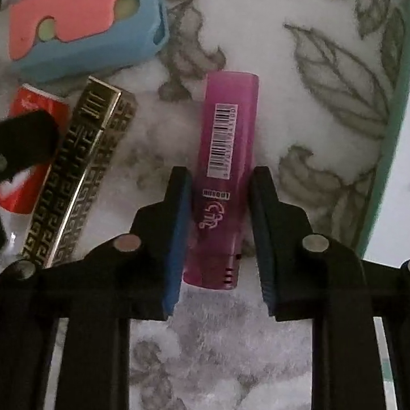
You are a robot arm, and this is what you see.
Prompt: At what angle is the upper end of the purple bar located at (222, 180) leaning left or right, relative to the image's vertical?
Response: 4 deg right

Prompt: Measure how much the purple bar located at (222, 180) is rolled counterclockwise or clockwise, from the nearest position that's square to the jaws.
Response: 5 deg clockwise

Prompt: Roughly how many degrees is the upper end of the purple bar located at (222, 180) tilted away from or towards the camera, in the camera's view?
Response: 5 deg towards

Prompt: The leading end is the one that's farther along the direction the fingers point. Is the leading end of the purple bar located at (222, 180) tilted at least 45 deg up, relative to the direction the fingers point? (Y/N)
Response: Y

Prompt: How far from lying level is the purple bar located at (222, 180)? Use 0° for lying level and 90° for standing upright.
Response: 1 deg

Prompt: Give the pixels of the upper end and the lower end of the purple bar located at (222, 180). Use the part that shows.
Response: (230, 71) and (213, 289)

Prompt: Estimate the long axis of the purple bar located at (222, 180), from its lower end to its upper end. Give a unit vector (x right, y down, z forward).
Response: (0.08, -0.99, -0.15)

